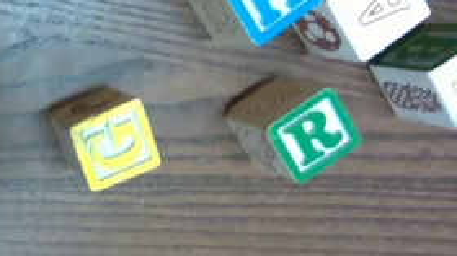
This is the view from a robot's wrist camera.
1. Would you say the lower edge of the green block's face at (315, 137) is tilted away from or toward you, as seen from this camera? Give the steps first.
Normal (right, down, forward): (0.50, 0.23, -0.84)
Result: away
